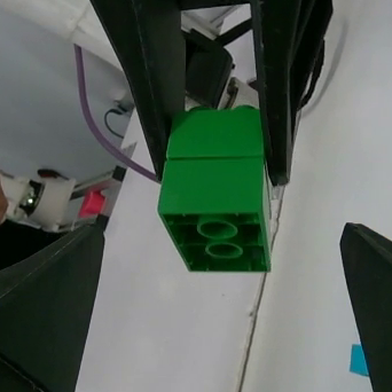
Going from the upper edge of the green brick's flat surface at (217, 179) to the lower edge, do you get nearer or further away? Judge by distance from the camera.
nearer
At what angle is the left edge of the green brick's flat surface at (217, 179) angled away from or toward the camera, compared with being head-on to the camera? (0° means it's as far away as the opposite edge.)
away from the camera by 7°
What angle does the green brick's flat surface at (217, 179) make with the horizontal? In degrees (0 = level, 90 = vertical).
45°
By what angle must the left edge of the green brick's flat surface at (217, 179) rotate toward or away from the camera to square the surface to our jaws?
turn it toward the camera by 5°
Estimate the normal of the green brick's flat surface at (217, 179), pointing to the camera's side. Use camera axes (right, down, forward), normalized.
[-0.15, -0.50, -0.85]
